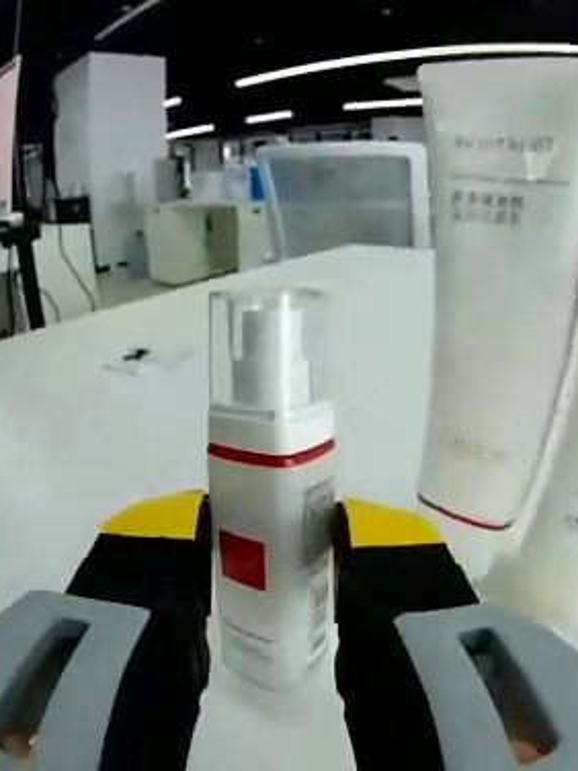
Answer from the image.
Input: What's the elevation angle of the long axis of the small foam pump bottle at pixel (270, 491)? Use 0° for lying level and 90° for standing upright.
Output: 71°.
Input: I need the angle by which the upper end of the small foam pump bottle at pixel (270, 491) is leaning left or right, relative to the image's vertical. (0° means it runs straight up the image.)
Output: 2° left.
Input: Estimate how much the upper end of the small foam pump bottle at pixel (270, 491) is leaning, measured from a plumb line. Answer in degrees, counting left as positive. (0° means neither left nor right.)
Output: 0
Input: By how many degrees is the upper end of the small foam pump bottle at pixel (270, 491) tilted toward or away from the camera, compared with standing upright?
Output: 19° away from the camera.
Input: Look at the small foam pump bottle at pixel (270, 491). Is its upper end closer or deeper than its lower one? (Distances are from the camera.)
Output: Closer.
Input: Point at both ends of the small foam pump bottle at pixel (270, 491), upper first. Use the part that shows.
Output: (263, 289) and (279, 688)
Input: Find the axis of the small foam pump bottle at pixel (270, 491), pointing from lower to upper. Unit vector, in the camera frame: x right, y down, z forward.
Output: x=-0.03, y=-0.99, z=-0.14
